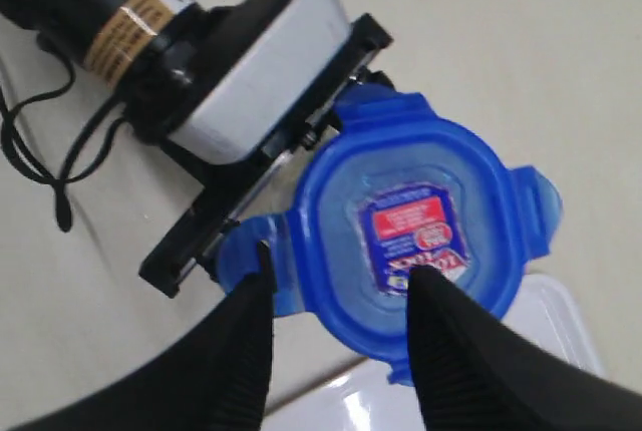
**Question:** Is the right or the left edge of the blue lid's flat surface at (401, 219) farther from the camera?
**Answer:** The right edge

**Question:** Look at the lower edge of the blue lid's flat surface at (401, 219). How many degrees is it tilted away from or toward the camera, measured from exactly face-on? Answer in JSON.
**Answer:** {"direction": "away", "degrees": 1}

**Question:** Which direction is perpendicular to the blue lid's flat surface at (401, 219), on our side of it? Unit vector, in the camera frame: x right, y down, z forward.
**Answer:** [0.22, 0.01, -0.98]

